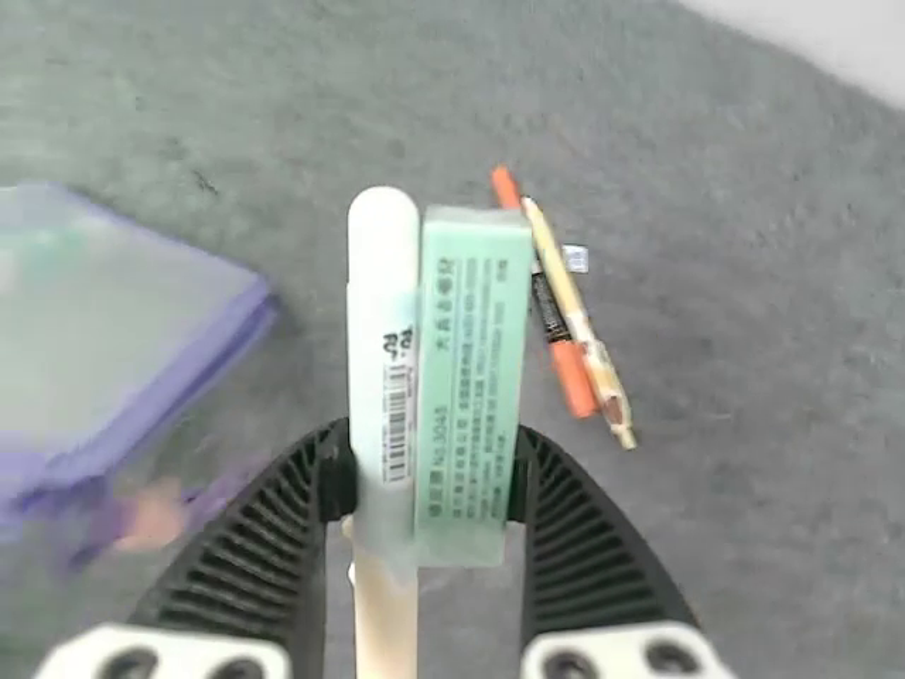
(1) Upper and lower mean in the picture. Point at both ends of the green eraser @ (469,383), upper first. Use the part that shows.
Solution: (477,208) and (461,566)
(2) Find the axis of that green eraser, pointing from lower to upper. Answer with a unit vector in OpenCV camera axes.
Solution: [0.03, -0.94, -0.34]
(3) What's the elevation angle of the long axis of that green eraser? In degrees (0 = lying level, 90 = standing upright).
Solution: 32°
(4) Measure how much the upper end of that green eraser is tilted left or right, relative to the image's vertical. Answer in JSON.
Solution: {"direction": "right", "degrees": 3}
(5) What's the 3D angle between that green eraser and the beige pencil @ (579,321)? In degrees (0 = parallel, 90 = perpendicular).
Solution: 36°
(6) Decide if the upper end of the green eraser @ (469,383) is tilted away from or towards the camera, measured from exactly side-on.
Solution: towards
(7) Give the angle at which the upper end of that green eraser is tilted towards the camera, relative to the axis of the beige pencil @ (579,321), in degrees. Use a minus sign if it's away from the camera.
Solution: 27
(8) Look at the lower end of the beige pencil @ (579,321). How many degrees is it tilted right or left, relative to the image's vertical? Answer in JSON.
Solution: {"direction": "right", "degrees": 24}
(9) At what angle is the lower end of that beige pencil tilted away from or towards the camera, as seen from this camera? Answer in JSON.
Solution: {"direction": "towards", "degrees": 5}
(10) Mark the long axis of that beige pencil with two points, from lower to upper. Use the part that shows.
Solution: (634,447) and (525,197)
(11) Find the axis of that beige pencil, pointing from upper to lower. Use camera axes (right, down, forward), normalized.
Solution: [0.38, 0.92, -0.13]
